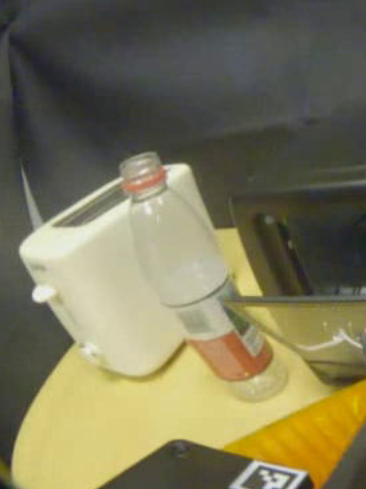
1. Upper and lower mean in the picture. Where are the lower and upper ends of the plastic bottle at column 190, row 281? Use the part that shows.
column 267, row 398 and column 138, row 154
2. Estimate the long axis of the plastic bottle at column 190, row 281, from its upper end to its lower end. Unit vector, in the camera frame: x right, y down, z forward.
(0.39, 0.90, 0.18)
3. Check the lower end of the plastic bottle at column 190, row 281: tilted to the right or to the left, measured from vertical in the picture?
right
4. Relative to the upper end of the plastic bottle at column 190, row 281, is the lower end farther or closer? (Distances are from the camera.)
farther
